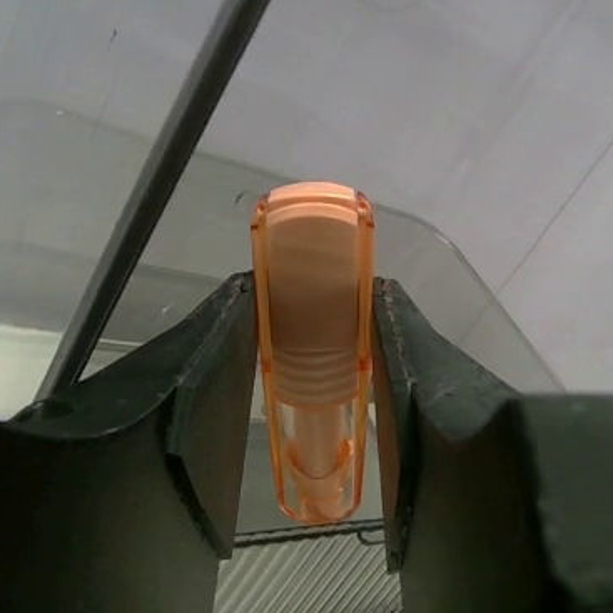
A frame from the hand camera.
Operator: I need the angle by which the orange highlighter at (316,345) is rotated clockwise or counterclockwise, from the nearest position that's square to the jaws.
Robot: 0°.
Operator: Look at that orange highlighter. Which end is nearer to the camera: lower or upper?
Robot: Upper.
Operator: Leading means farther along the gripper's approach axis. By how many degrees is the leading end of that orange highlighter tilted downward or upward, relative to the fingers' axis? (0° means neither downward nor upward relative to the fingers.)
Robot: 57° up.
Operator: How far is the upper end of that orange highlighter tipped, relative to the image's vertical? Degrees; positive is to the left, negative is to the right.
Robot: 1
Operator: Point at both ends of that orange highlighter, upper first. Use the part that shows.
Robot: (313,182) and (319,523)
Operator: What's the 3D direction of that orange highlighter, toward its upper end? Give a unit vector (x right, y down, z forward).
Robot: [-0.02, -0.91, -0.42]
